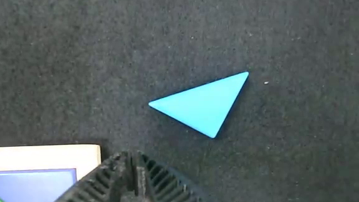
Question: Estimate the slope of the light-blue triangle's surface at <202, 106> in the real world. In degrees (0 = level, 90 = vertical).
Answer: 7°.

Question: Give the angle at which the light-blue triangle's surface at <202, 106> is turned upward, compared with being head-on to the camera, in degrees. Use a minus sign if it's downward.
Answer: 1

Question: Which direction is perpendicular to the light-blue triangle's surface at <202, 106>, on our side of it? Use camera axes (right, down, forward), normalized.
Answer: x=0.00, y=-0.04, z=-1.00

